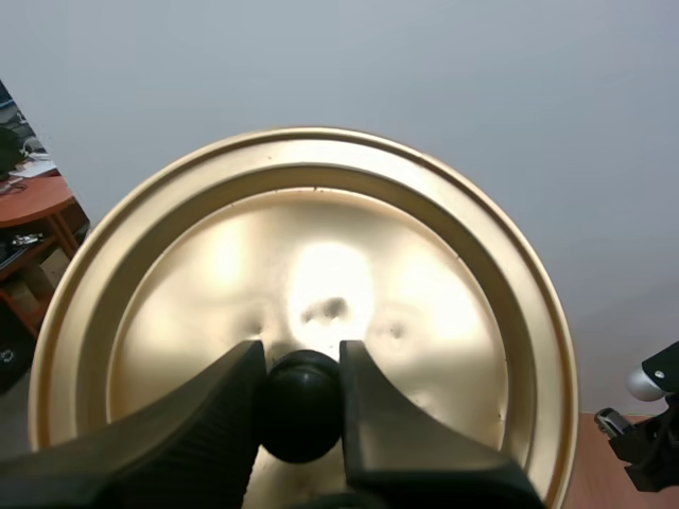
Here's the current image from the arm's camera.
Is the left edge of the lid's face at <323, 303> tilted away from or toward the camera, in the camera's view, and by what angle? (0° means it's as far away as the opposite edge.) 4 degrees away from the camera
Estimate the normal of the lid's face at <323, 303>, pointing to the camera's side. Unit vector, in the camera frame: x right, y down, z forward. (-0.03, -0.16, -0.99)
